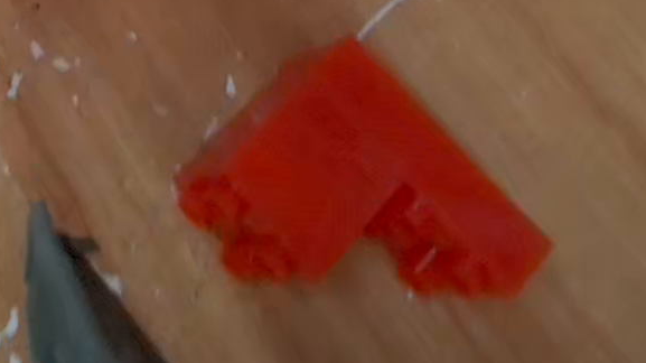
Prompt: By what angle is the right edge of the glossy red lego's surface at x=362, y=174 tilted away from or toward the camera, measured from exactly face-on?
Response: 34 degrees away from the camera

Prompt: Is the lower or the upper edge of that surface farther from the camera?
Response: The upper edge

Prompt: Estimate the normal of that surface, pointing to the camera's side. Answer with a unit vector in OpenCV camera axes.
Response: x=0.52, y=-0.16, z=-0.84

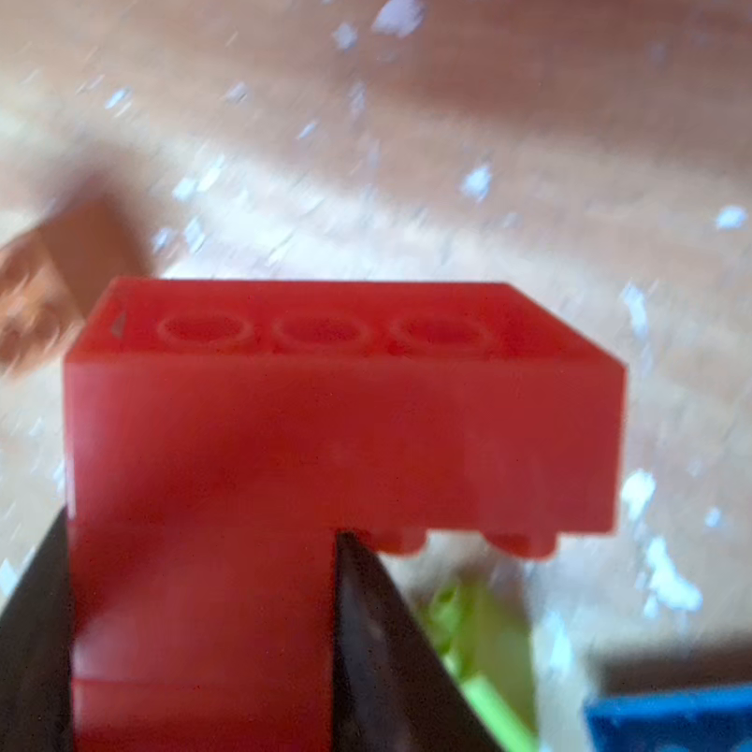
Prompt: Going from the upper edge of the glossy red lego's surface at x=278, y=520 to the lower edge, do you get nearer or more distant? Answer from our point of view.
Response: More distant

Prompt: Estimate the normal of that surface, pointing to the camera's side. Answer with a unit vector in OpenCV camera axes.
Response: x=0.15, y=0.33, z=-0.93

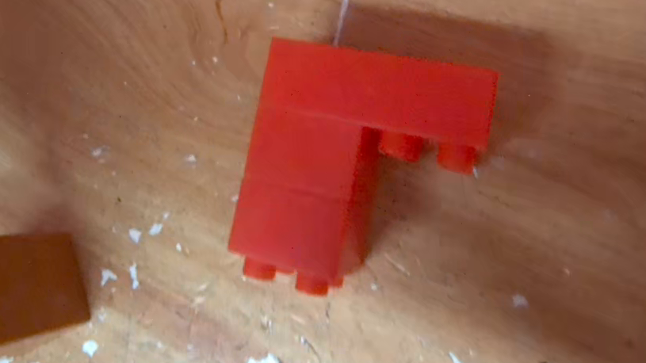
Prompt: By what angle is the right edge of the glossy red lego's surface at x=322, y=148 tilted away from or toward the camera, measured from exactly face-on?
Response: 17 degrees toward the camera

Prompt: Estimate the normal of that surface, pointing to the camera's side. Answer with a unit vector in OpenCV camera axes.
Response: x=-0.30, y=-0.06, z=-0.95

